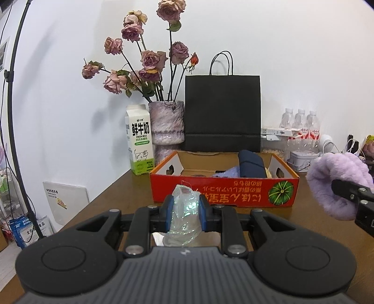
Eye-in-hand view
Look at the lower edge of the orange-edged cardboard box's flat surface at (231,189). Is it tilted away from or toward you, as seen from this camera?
away

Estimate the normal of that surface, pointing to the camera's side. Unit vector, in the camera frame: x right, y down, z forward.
[-0.20, 0.27, -0.94]

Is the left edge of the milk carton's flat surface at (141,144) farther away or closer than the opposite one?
closer

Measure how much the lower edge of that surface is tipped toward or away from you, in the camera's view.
7 deg away

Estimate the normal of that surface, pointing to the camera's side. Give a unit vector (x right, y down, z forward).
[0.49, 0.16, -0.86]

